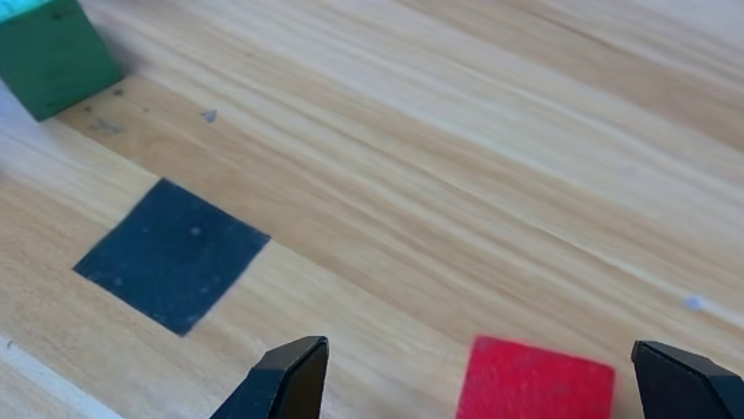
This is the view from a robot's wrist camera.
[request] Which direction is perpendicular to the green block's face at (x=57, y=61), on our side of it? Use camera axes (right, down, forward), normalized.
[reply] (0.60, 0.57, -0.56)
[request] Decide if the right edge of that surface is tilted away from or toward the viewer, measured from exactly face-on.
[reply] away
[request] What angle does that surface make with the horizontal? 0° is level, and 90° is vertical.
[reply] 90°
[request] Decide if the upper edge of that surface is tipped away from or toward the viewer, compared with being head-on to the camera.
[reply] toward
